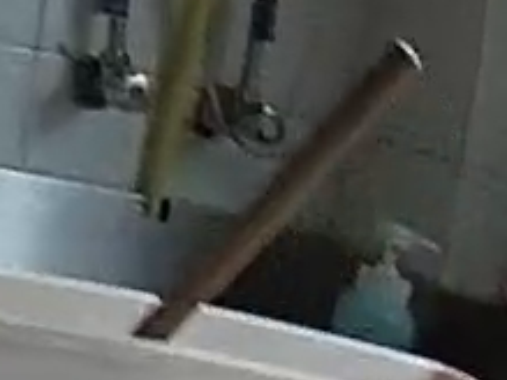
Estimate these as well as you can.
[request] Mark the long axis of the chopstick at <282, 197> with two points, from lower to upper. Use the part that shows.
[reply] <147, 346> and <414, 50>
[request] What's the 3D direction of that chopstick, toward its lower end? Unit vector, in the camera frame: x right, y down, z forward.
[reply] (-0.66, 0.73, 0.17)
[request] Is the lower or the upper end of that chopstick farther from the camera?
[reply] Lower
